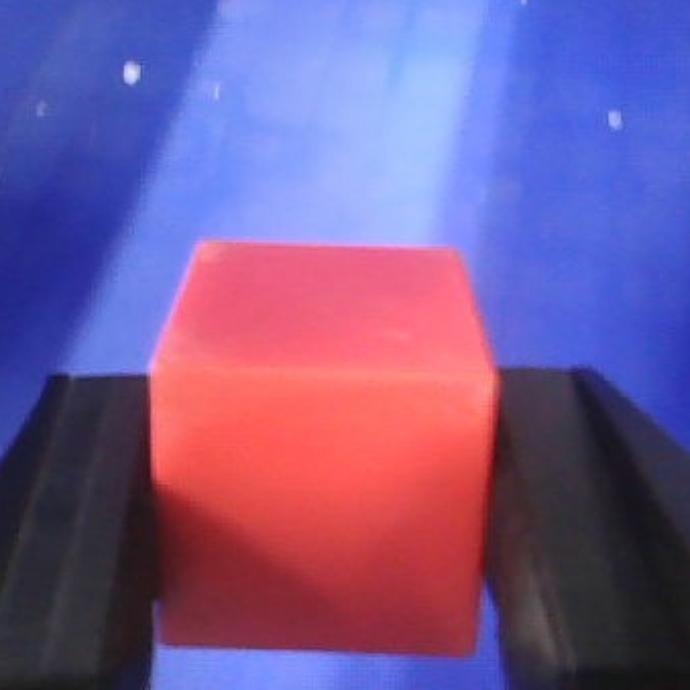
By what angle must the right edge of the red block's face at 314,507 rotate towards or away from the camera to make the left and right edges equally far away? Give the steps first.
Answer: Normal (right, down, forward): x=0.00, y=0.49, z=-0.87
Result: Turn it 2° away from the camera
